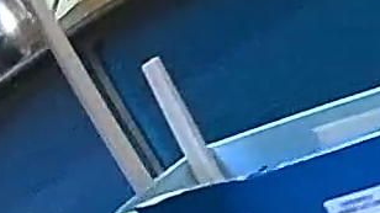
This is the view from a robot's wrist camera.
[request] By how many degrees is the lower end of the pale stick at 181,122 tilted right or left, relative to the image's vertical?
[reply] 28° right
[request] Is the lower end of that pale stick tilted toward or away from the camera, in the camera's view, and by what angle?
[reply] 5° toward
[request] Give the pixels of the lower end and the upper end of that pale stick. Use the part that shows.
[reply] 214,184 and 148,59
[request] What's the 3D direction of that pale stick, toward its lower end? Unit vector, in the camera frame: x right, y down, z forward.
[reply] [0.48, 0.87, -0.11]
